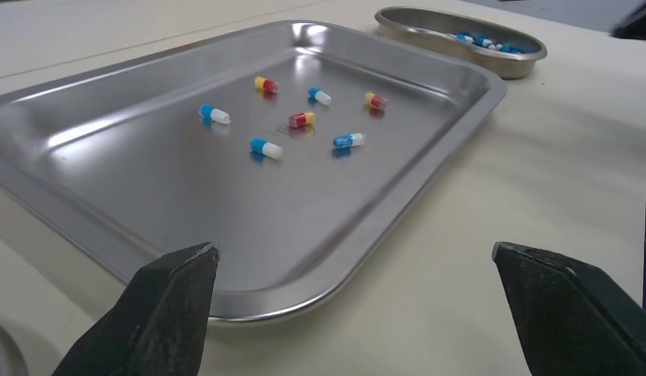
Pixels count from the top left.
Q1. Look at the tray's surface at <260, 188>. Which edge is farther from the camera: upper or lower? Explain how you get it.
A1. Normal (right, down, forward): x=0.10, y=-0.80, z=-0.59
Result: upper

